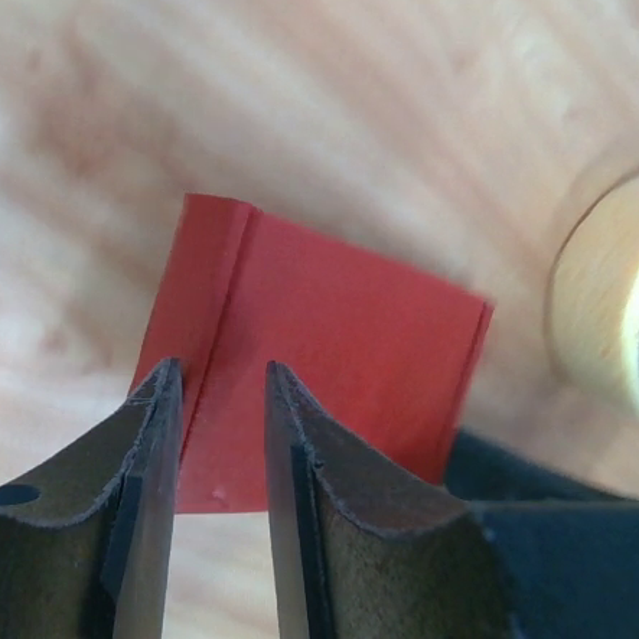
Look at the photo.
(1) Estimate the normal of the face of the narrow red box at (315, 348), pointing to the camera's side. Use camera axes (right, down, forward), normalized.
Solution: (0.71, 0.21, -0.67)
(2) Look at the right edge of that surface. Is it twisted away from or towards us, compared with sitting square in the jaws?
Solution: Away from us
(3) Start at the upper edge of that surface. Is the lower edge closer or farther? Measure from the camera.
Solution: Farther
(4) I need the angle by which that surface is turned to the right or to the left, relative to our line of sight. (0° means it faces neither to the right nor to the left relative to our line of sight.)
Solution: 47° to the right
